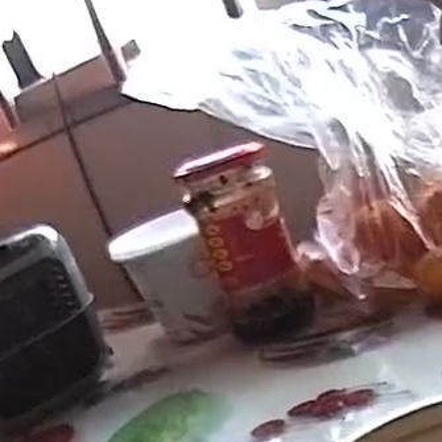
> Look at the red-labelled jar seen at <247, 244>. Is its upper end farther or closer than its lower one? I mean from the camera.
closer
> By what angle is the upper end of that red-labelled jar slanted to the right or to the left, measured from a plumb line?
right by 2 deg
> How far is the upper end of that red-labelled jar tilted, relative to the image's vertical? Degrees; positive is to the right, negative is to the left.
-19
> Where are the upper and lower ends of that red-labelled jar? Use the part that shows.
<216, 150> and <279, 338>
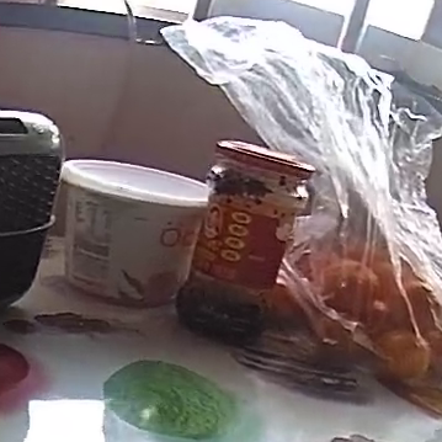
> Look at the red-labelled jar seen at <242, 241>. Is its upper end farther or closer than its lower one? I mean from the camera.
closer
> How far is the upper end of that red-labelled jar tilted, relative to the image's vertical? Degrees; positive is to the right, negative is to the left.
16
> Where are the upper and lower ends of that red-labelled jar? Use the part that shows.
<269, 148> and <215, 336>
